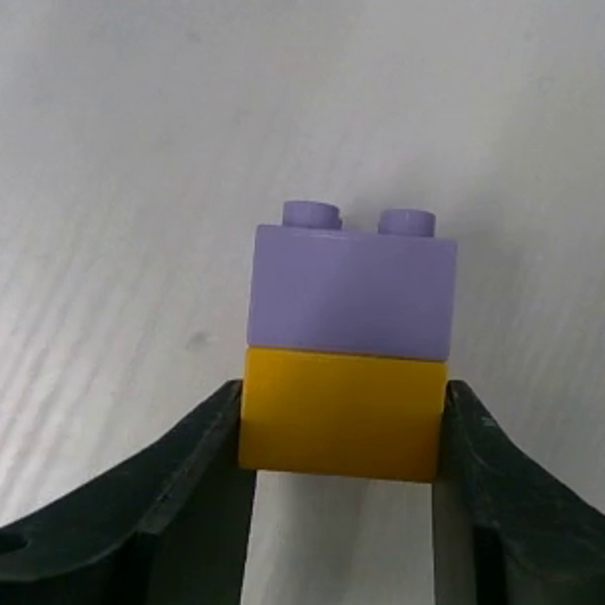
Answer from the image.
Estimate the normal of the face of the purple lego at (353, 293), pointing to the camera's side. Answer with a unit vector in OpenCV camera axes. x=-0.11, y=0.01, z=-0.99
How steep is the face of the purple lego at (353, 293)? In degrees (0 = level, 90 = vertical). 3 degrees.
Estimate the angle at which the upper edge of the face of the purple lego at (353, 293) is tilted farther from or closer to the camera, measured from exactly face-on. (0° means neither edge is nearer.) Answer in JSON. {"direction": "none", "degrees": 0}
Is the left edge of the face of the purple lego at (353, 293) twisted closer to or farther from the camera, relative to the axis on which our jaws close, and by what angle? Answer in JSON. {"direction": "farther", "degrees": 1}
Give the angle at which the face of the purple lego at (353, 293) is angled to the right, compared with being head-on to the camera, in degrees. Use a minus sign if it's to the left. -2
